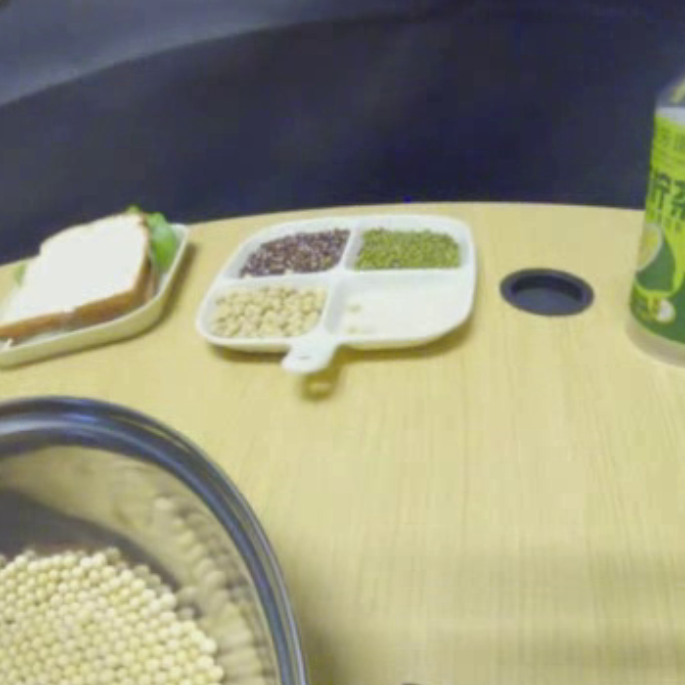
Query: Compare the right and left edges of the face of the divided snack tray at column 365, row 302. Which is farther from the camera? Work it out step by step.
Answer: Normal (right, down, forward): (-0.15, -0.79, -0.60)
Result: the left edge
